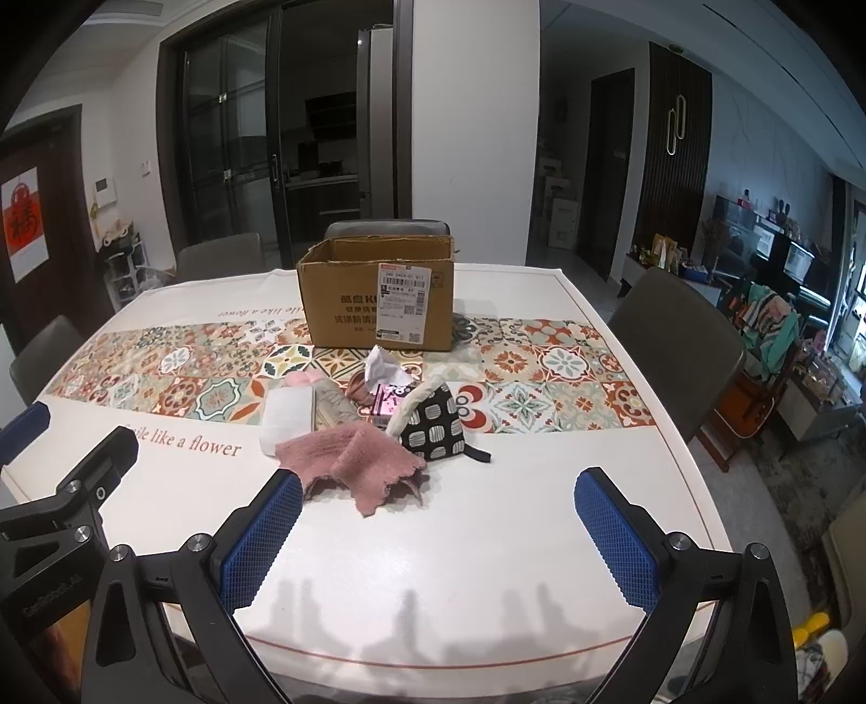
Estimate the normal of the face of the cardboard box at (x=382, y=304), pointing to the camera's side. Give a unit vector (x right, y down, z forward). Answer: [-0.06, 0.57, -0.82]
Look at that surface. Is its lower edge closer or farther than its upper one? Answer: farther
